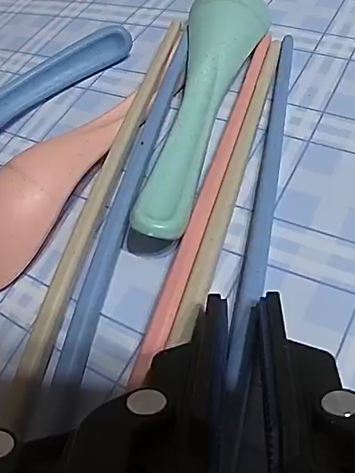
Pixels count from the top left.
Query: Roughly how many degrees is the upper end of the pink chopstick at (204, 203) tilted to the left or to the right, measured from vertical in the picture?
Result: 20° right
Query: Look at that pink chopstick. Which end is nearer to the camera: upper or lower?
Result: Lower
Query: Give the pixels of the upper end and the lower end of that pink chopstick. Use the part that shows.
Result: (267, 35) and (144, 371)
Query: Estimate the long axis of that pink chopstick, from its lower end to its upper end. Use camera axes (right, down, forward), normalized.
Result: [0.32, -0.83, 0.46]
